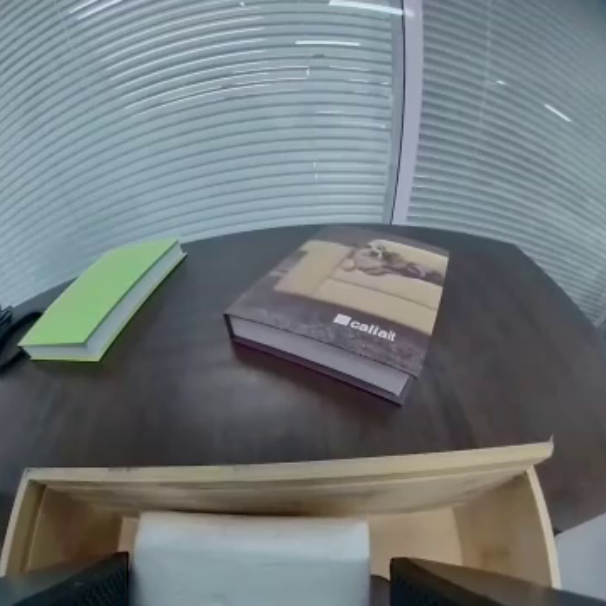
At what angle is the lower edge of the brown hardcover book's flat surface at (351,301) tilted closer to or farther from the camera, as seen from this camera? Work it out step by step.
Normal (right, down, forward): (-0.01, -0.83, -0.56)
Result: 57° closer.
